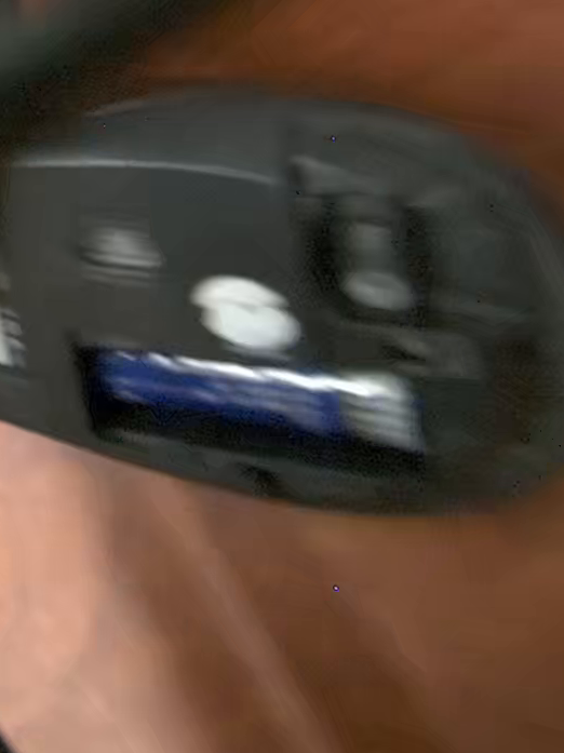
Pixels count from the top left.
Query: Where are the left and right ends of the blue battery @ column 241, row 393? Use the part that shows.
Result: column 95, row 371 and column 420, row 420
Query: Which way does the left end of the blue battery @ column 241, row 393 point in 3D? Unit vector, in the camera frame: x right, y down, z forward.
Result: (-1.00, -0.05, -0.03)
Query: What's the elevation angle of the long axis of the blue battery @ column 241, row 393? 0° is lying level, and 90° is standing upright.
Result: 8°
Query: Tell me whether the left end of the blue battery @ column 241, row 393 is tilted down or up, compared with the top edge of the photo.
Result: up
